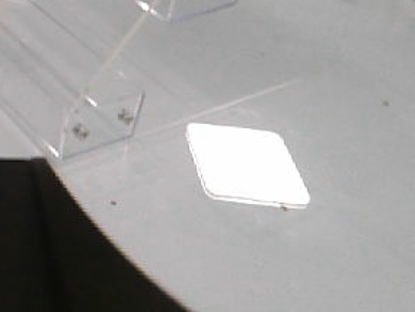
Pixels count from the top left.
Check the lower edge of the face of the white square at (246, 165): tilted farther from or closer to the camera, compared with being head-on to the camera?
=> closer
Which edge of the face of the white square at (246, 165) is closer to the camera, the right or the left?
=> left
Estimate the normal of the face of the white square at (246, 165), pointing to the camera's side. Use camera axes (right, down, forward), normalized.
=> x=0.27, y=-0.76, z=-0.59
